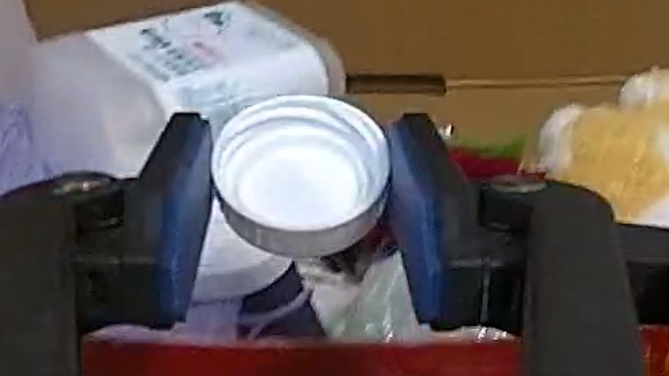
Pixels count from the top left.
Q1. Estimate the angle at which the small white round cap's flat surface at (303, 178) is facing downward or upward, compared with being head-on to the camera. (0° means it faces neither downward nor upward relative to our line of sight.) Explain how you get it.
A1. Normal (right, down, forward): [0.06, -0.41, -0.91]
Result: up by 25°

